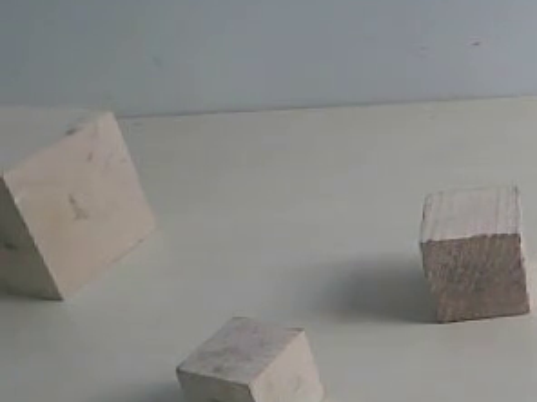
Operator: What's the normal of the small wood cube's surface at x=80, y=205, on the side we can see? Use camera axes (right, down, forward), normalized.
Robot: (0.81, 0.13, -0.57)
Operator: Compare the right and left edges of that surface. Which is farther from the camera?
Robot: Right
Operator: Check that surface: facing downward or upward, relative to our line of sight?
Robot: Down
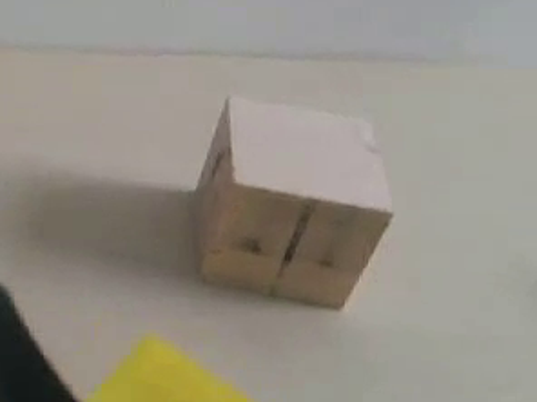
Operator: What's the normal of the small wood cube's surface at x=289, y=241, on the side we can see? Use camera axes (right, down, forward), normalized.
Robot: (0.05, 0.68, -0.73)
